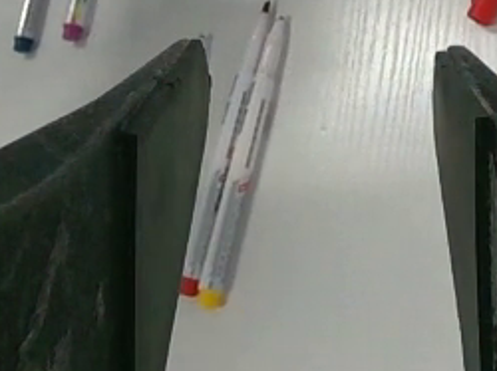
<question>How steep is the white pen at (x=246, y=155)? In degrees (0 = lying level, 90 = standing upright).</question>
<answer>2°.</answer>
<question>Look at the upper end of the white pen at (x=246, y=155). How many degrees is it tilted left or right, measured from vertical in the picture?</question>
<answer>15° right.</answer>
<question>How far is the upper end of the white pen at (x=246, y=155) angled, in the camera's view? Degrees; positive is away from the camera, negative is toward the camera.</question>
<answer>5</answer>
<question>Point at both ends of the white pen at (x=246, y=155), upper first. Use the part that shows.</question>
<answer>(x=284, y=16) and (x=206, y=307)</answer>
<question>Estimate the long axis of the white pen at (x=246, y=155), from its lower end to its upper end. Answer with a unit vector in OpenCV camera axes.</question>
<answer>[0.25, -0.97, 0.05]</answer>
